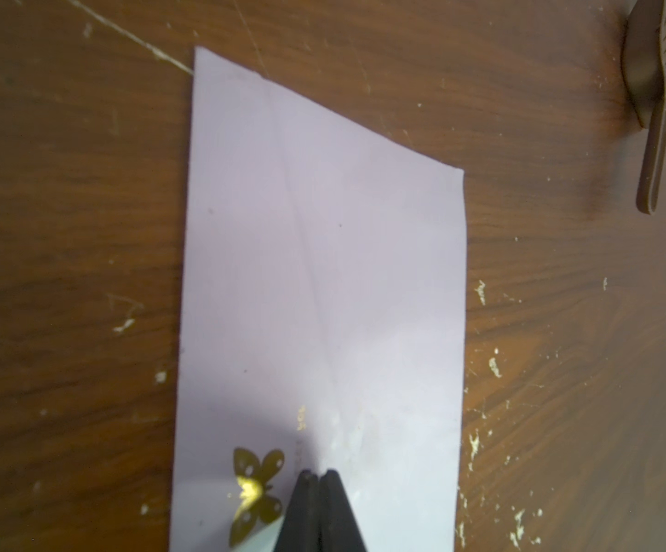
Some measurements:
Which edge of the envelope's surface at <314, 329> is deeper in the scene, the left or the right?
Right
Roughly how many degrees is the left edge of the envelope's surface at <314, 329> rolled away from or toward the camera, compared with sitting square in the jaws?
Toward by 32°
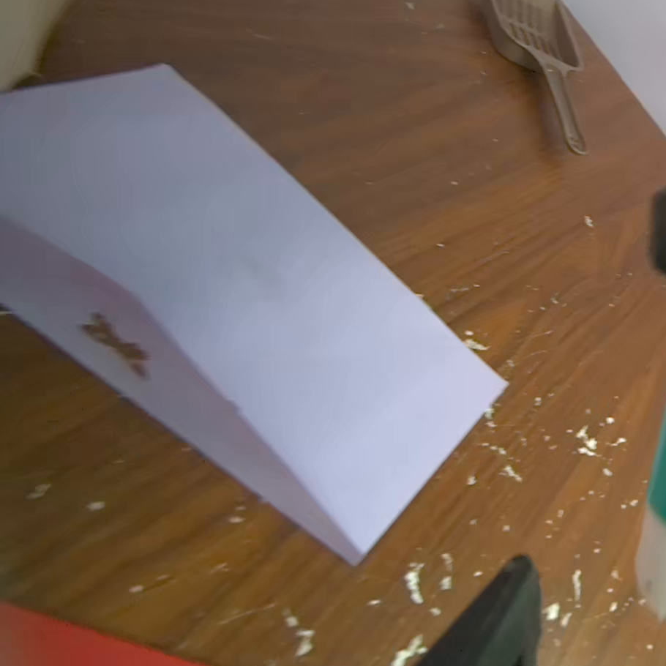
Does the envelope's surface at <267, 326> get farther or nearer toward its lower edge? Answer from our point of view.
Nearer
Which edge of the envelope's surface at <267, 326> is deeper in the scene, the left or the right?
Right
